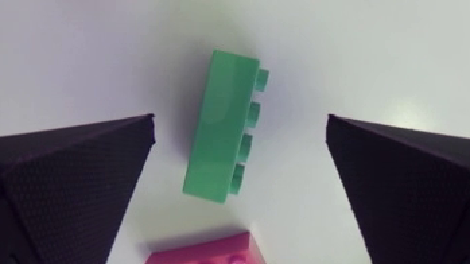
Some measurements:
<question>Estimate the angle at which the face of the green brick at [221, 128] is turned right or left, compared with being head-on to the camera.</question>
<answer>8° left</answer>
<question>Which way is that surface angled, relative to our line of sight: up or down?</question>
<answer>Down</answer>
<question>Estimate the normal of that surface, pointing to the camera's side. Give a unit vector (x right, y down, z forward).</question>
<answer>(-0.09, 0.20, -0.98)</answer>
